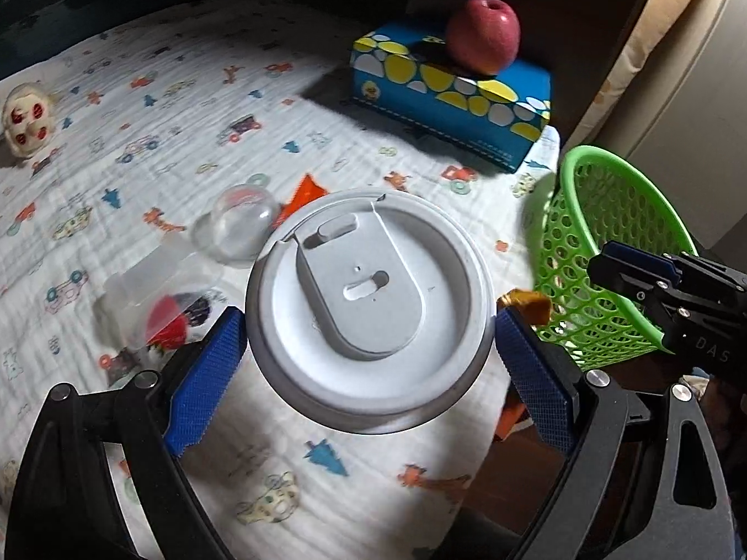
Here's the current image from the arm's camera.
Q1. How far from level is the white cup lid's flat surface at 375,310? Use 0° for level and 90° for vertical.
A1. 15 degrees

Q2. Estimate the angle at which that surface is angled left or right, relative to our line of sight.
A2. 3 degrees right

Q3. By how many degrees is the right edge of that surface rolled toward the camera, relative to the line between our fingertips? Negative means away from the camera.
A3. -1

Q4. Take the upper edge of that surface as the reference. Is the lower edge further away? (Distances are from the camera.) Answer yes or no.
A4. no

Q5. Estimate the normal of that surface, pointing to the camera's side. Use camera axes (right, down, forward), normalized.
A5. [0.05, -0.26, -0.96]

